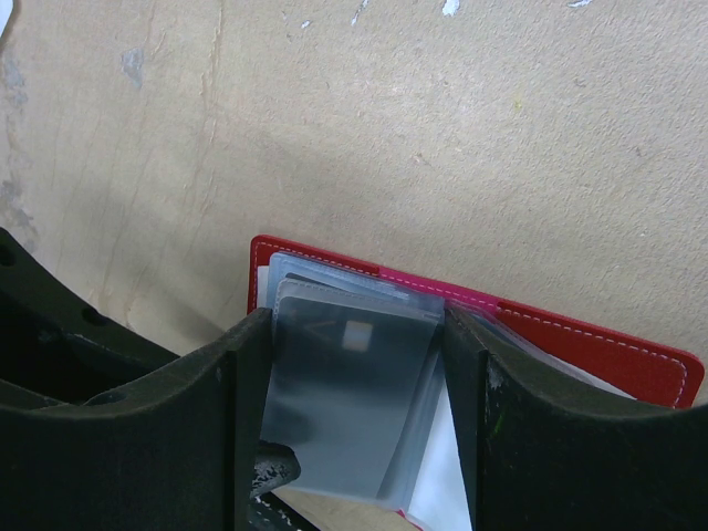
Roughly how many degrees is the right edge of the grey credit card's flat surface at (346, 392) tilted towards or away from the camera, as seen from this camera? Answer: 3 degrees towards the camera
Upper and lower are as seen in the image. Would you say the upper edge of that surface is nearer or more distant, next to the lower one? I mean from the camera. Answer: nearer
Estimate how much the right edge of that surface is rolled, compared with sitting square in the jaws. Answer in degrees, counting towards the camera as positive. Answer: 1
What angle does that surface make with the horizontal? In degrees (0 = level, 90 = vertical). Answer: 28 degrees
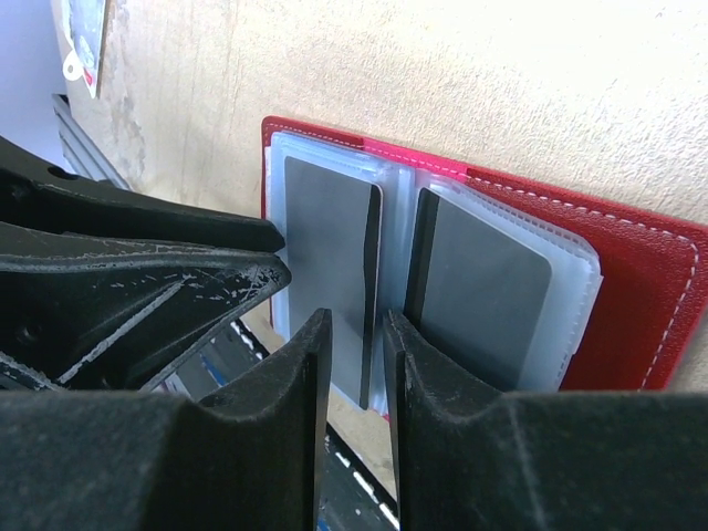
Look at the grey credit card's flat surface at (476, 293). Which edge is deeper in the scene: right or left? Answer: the left edge
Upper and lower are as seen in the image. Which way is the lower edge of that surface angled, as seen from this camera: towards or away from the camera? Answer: away from the camera
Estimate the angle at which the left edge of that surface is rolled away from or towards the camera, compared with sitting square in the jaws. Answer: 58 degrees away from the camera
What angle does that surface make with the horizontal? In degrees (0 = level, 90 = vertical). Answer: 10 degrees
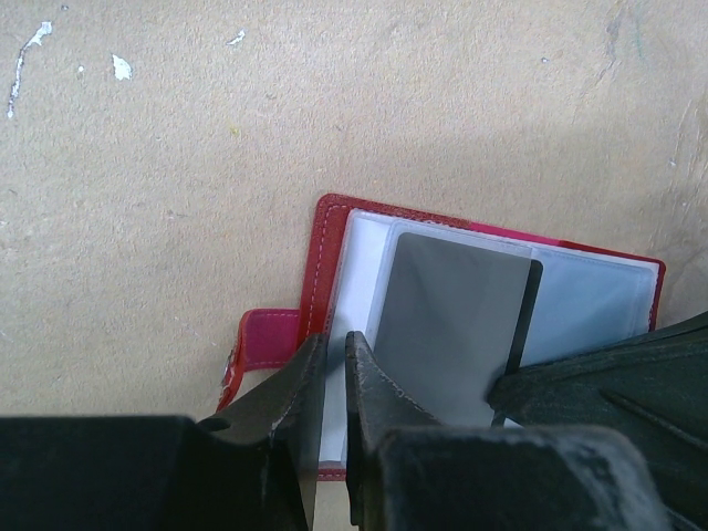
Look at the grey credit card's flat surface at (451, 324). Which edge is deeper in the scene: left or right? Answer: the right edge
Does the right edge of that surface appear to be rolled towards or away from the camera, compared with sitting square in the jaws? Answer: away from the camera
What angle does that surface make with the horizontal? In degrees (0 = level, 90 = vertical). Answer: 4 degrees
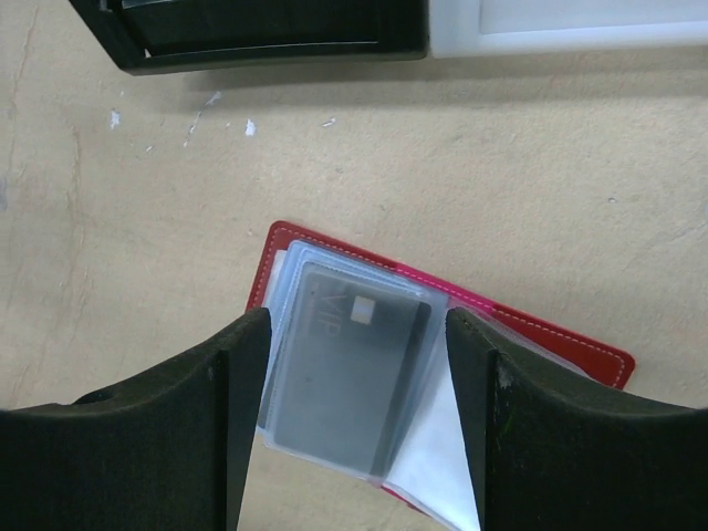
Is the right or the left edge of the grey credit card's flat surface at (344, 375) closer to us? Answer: the right edge
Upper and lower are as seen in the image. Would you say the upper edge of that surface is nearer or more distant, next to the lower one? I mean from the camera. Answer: nearer
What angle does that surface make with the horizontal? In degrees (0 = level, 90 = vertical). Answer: 3 degrees
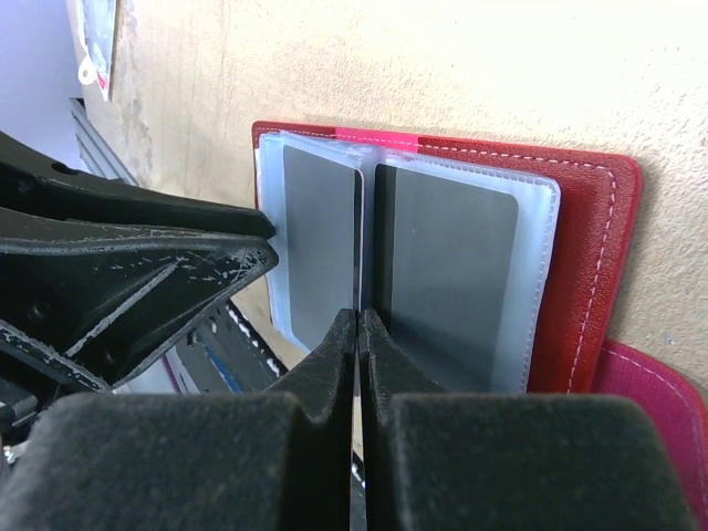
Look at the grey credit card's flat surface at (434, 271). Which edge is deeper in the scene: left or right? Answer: the left edge
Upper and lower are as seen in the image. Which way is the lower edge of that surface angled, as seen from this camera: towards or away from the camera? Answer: away from the camera
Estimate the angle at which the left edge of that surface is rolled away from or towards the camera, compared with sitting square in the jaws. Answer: 51 degrees away from the camera
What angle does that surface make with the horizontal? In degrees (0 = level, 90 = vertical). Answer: 1 degree
